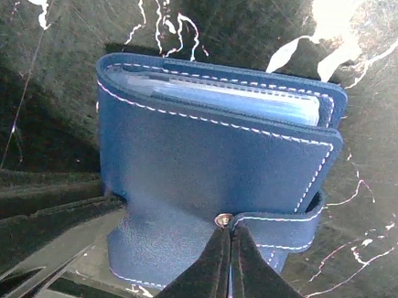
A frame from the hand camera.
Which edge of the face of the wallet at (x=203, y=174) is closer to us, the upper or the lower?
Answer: The upper edge.
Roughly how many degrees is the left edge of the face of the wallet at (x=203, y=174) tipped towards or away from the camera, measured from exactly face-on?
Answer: Away from the camera by 12°.
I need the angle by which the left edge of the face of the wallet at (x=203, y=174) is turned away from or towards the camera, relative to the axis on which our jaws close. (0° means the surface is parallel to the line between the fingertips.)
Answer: Away from the camera by 6°.
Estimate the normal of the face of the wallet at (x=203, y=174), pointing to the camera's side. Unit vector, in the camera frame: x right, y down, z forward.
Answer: [-0.15, 0.66, -0.73]
